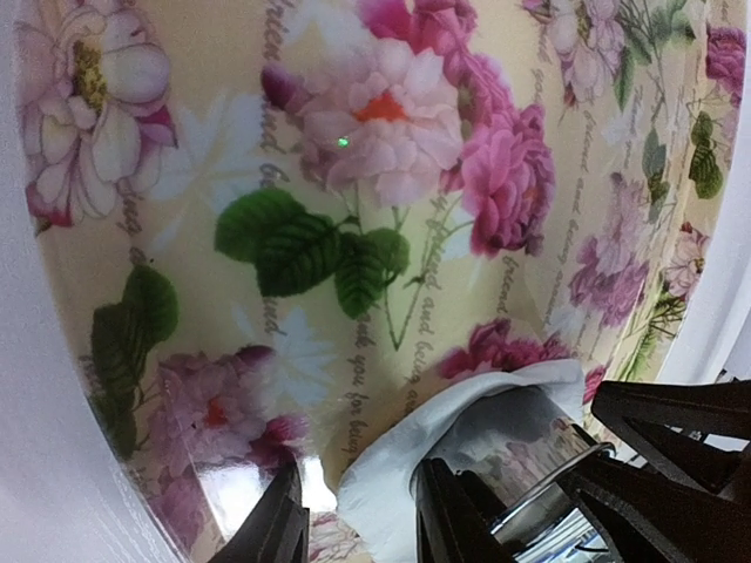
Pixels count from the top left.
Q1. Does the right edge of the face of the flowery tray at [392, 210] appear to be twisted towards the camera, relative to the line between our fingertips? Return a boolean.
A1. False

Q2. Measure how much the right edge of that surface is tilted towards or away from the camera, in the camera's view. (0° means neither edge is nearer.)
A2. Away by 28 degrees.

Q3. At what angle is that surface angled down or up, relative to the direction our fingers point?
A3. 0 degrees.

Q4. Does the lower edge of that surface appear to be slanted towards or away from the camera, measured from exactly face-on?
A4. Away.

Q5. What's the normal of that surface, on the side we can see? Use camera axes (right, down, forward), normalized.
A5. (0.41, 0.41, -0.81)

